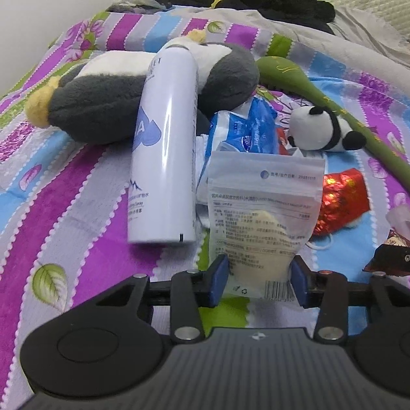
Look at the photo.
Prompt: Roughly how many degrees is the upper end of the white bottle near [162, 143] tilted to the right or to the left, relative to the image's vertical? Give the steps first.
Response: Ends: upper [176, 45]; lower [160, 243]
Result: 5° right

